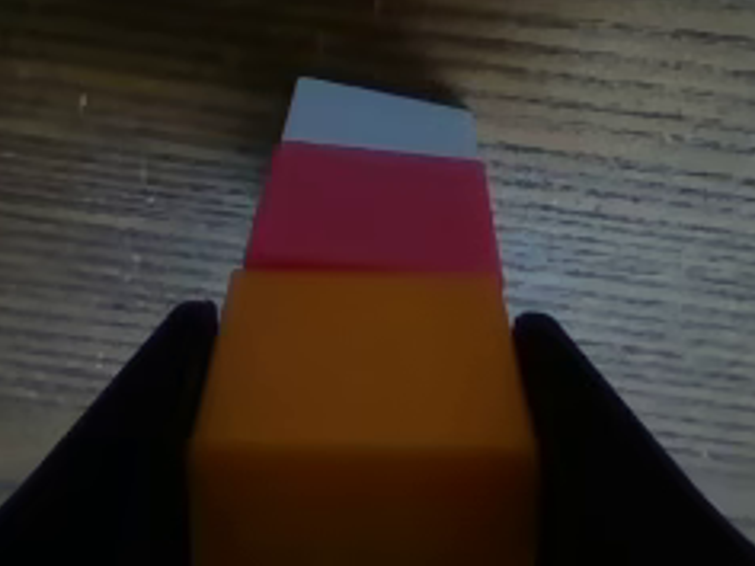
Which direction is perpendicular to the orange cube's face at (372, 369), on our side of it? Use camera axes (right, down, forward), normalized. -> [0.04, -0.79, -0.61]
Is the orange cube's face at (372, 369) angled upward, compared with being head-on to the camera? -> yep
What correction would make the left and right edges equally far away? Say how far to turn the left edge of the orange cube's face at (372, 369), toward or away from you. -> turn it away from me by 3°
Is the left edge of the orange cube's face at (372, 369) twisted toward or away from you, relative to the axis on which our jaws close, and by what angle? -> toward by 2°
